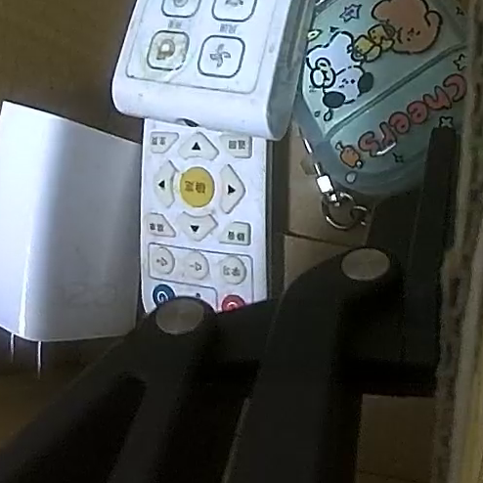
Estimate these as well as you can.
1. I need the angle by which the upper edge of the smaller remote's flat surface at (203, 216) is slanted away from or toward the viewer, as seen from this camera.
3 degrees toward the viewer
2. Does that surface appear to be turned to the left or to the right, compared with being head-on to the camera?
To the left
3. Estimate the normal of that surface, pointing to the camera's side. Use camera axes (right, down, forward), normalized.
x=-0.38, y=0.08, z=-0.92
